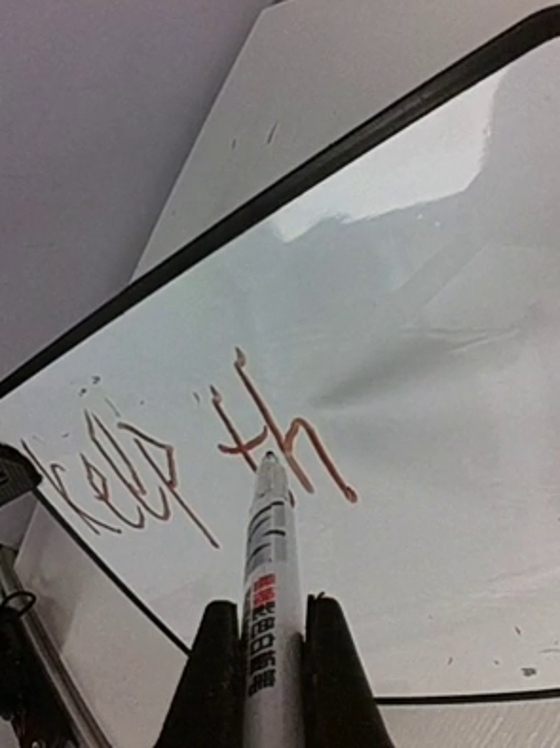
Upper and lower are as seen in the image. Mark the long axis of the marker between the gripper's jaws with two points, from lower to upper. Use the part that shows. <275, 747> and <270, 452>
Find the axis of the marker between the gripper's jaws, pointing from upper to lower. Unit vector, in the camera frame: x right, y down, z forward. x=0.02, y=0.17, z=-0.99
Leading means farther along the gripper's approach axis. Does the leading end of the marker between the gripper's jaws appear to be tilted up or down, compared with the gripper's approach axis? Down
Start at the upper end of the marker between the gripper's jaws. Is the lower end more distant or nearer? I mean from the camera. Nearer
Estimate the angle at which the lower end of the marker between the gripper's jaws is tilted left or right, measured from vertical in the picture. Right by 1°
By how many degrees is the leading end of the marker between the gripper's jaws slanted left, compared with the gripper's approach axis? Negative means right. 1
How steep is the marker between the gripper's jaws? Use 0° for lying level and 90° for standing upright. 32°
